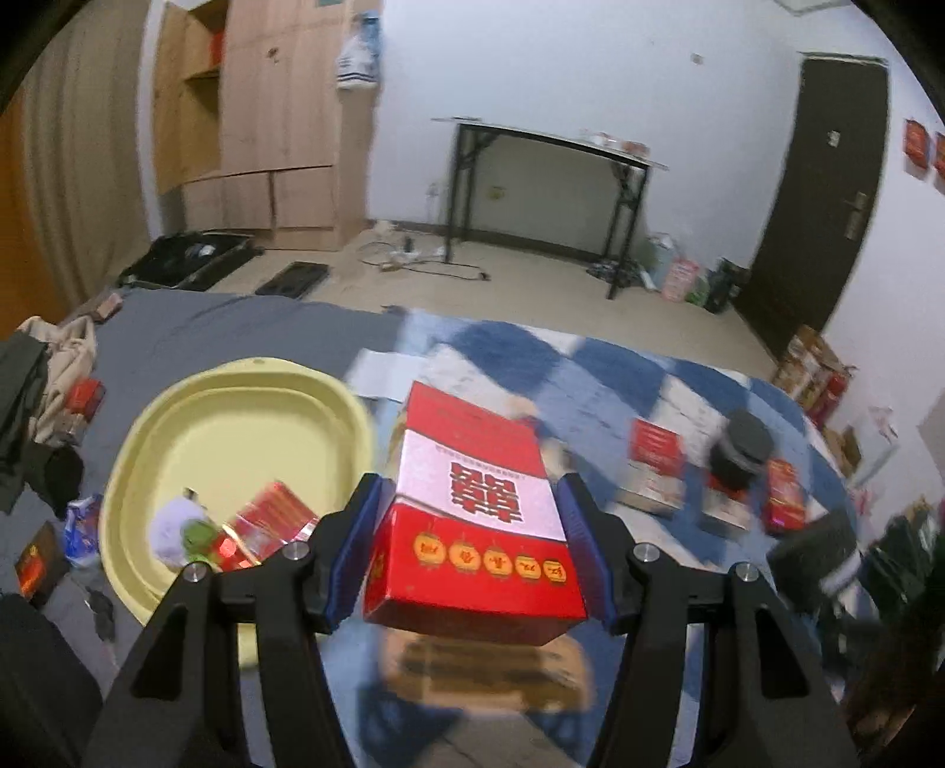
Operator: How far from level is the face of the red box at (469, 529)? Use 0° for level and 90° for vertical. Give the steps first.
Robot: Normal (right, down, forward): x=0.40, y=-0.79, z=-0.48
Up: x=0.10, y=-0.70, z=-0.71
Result: 22 degrees
